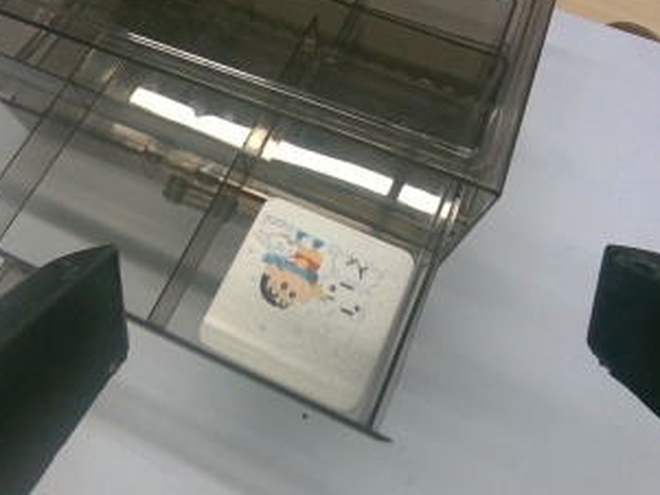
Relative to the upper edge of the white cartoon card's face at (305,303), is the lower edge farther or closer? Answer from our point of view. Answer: Closer
